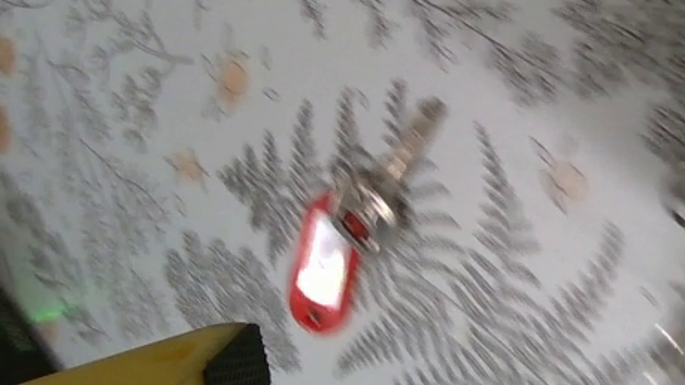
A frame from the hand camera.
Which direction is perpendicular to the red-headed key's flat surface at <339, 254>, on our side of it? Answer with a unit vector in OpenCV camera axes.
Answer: x=-0.55, y=0.24, z=-0.80
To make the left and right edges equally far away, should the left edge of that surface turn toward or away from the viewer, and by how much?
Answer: Turn it toward the viewer by 35 degrees.
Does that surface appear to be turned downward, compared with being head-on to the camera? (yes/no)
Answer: Yes.
